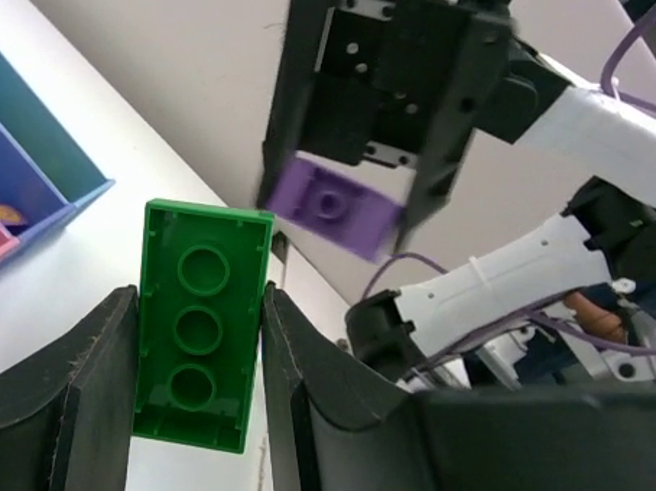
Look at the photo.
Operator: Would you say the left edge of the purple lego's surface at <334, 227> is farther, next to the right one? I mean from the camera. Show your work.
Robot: Normal (right, down, forward): x=-0.15, y=0.11, z=-0.98
Result: yep
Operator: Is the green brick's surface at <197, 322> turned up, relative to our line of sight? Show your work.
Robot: Normal (right, down, forward): x=0.06, y=0.22, z=-0.97
Result: nope
